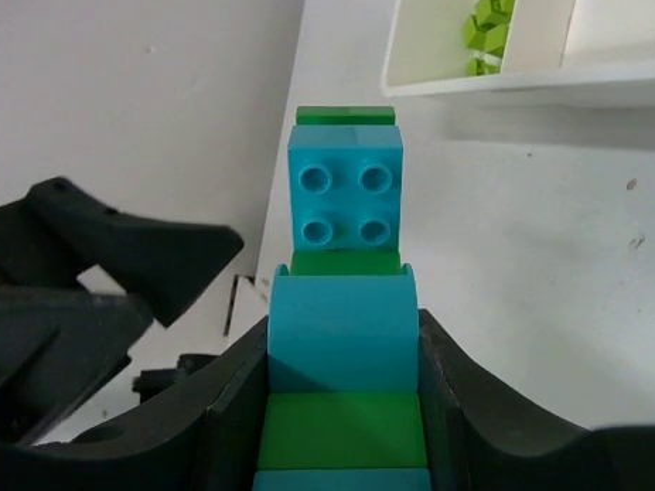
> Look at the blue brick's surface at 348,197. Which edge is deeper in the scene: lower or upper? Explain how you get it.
Normal (right, down, forward): (0.00, 0.31, -0.95)
Result: Lower
